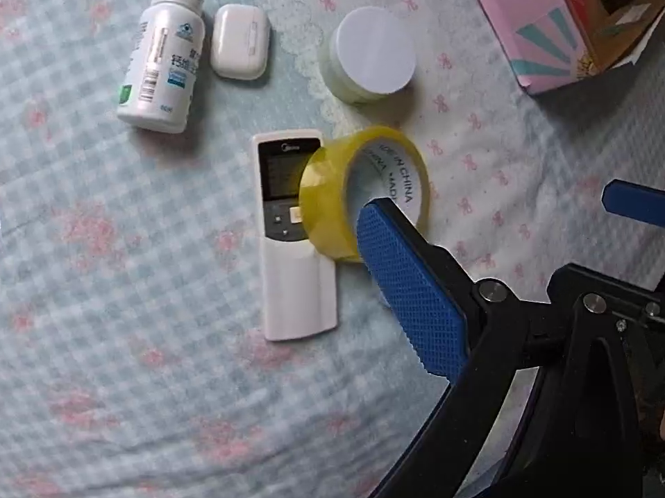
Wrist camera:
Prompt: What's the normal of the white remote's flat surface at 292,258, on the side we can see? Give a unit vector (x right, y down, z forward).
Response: x=0.40, y=0.09, z=-0.91

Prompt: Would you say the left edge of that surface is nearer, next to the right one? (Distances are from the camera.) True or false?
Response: True

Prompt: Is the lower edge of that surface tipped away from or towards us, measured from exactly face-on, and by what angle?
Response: 7° away

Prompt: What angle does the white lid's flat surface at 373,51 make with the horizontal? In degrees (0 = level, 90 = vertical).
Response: 1°

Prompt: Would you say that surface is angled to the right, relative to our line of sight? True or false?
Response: True

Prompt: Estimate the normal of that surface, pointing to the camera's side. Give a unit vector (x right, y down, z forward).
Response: x=0.33, y=0.15, z=-0.93

